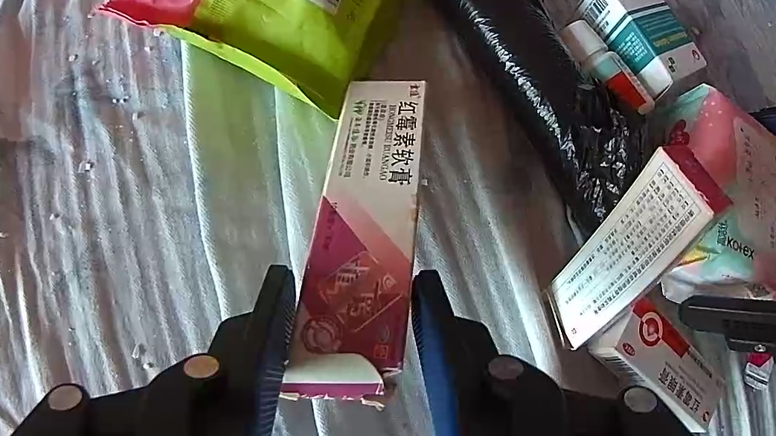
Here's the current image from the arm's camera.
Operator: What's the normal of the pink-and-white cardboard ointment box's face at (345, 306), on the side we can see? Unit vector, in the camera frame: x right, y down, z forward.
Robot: x=-0.09, y=-0.51, z=-0.86
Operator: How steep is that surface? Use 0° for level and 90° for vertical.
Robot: 22 degrees
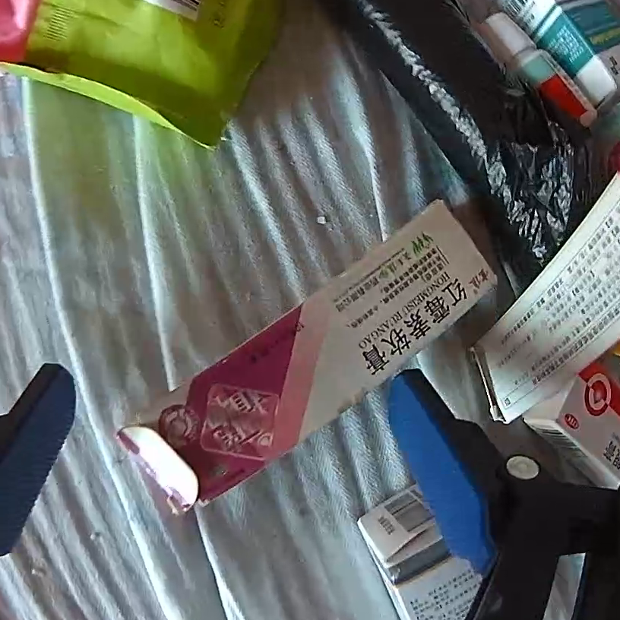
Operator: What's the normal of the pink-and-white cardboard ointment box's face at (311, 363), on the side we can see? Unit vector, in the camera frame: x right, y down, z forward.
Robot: x=0.15, y=-0.11, z=-0.98
